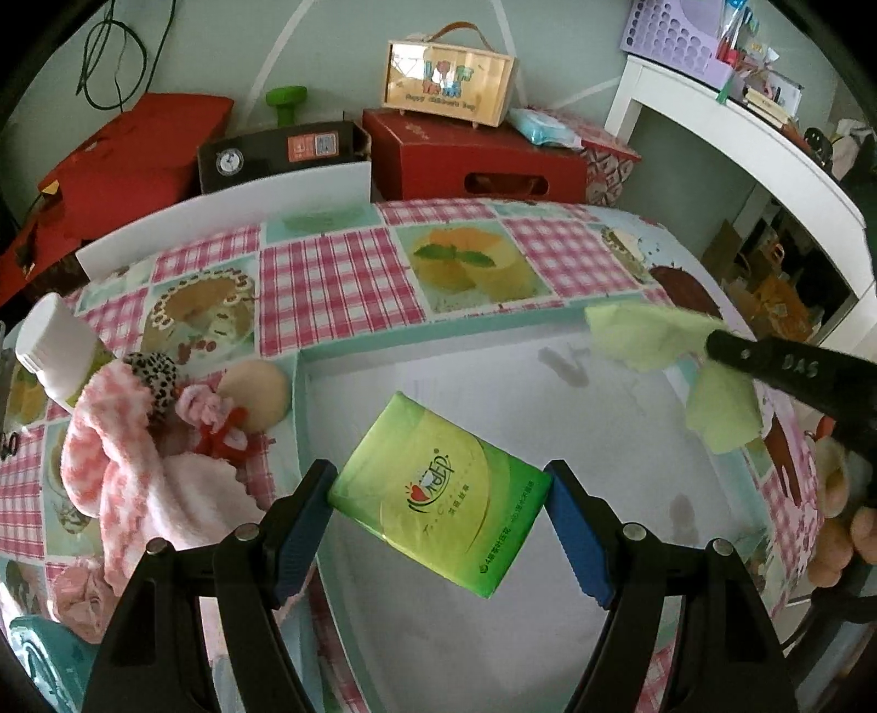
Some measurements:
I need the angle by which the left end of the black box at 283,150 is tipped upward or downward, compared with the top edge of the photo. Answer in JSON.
{"direction": "down", "degrees": 11}
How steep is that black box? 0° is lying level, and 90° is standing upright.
3°
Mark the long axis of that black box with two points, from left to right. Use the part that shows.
198,172 and 369,139
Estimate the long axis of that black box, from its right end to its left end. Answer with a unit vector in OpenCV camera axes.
(-0.88, 0.28, -0.40)
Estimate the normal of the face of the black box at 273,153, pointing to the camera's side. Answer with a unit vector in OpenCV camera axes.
(0.48, 0.50, -0.72)
